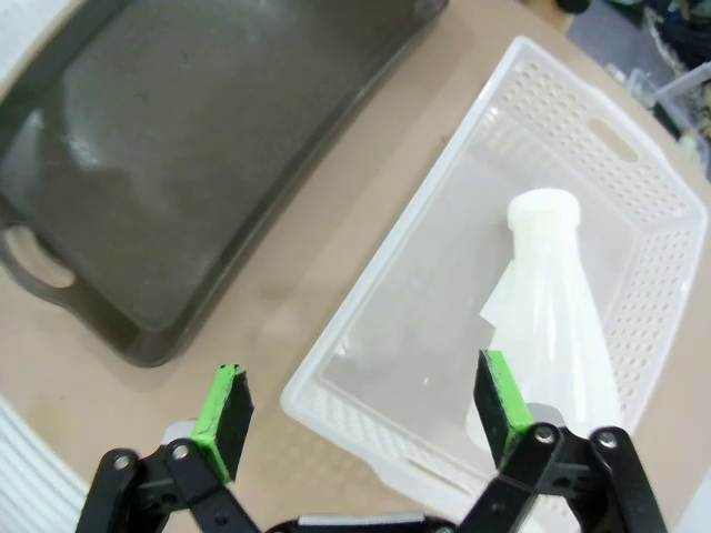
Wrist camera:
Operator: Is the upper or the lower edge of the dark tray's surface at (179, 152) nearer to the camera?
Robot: lower
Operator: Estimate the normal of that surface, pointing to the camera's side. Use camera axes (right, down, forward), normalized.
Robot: [0.11, -0.11, -0.99]
